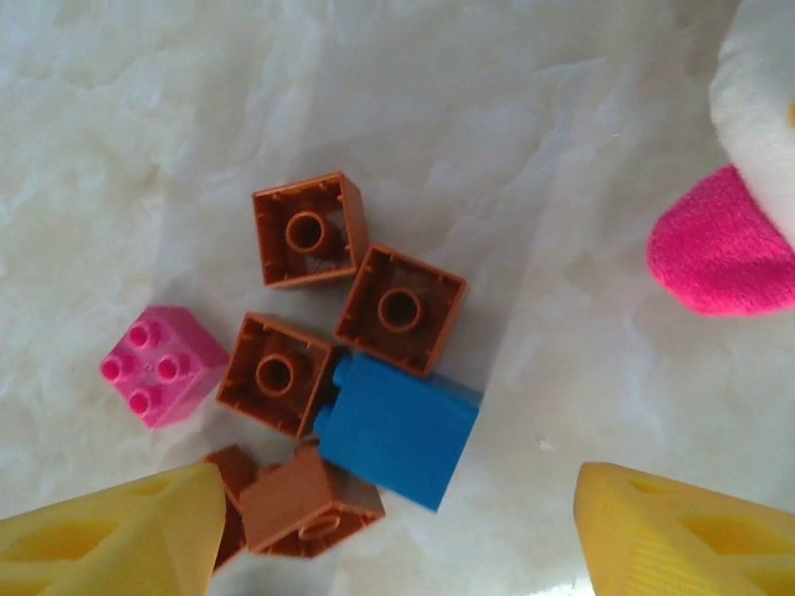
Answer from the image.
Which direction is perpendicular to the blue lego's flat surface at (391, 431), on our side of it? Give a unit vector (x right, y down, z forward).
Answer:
x=-0.21, y=-0.05, z=-0.98
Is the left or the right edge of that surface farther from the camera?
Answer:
Left
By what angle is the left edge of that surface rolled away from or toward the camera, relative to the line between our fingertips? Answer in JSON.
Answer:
{"direction": "away", "degrees": 12}
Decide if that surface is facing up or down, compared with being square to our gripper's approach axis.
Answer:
Up
